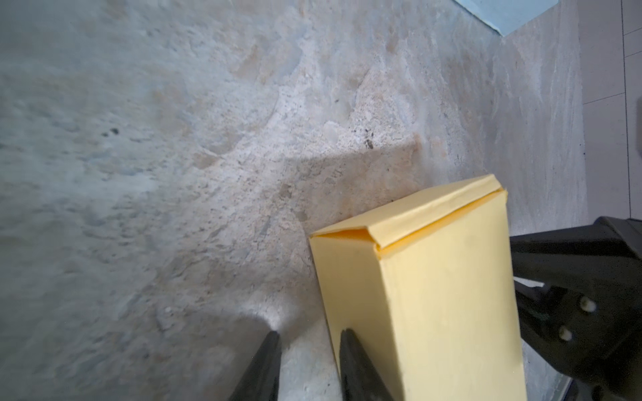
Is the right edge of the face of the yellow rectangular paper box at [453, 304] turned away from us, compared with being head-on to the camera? Yes.
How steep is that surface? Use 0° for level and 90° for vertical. 1°.
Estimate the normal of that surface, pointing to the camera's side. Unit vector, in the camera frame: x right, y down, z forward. [0.54, -0.05, -0.84]
